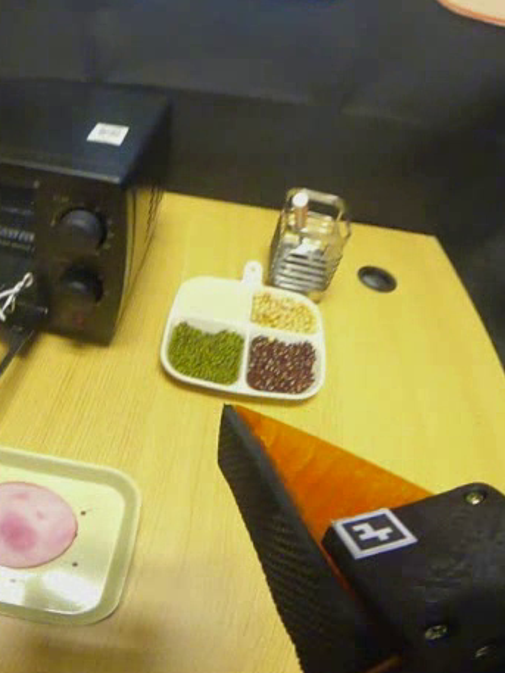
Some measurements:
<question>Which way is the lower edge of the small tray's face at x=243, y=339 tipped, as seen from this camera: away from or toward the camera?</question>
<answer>toward</answer>
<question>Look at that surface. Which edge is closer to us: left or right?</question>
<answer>left</answer>
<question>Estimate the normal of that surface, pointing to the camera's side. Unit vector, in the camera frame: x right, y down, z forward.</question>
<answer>[0.25, -0.64, -0.73]</answer>
